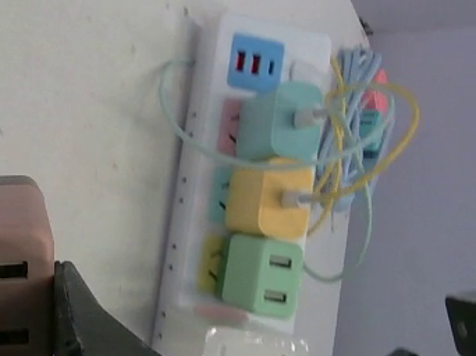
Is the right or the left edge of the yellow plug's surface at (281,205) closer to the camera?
Left.

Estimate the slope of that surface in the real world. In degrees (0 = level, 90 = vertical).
38°.

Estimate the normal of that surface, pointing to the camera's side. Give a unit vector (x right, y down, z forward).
x=0.52, y=-0.01, z=-0.86

